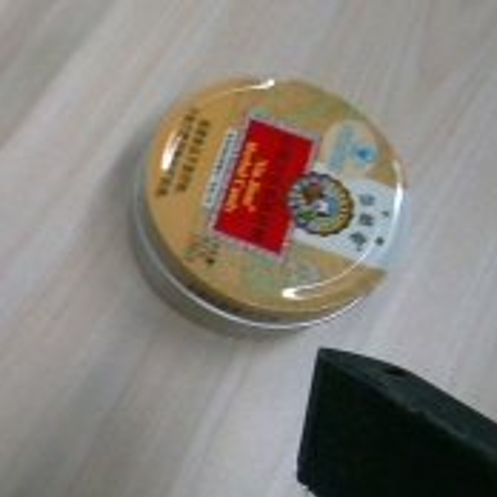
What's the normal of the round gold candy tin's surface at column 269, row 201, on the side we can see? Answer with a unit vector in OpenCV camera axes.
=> (0.36, -0.41, -0.84)
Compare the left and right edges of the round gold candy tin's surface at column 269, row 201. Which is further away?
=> Right
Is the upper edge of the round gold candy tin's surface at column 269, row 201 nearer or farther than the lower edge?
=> Farther
